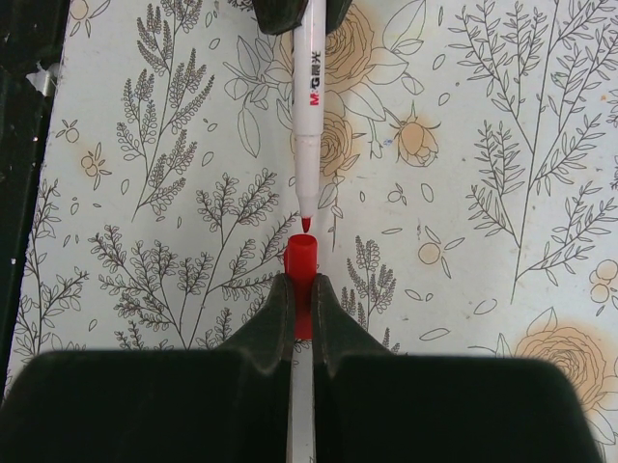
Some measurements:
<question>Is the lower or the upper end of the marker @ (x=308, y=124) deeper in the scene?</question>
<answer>The lower end</answer>
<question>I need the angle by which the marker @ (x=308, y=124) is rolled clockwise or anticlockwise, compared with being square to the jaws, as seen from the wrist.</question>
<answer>1° clockwise</answer>
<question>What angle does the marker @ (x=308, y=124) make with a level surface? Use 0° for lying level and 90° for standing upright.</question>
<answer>24°</answer>
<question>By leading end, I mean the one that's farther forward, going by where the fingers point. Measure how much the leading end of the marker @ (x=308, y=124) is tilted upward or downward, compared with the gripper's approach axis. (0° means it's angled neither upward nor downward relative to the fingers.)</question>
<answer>66° upward</answer>
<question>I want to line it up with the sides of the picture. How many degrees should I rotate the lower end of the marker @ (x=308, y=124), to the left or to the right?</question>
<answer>Turn it 1° to the right</answer>
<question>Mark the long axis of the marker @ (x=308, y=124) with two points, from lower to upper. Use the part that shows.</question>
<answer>(x=306, y=232) and (x=310, y=0)</answer>
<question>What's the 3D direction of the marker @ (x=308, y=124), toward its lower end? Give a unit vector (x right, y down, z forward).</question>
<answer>[-0.02, 0.90, 0.43]</answer>
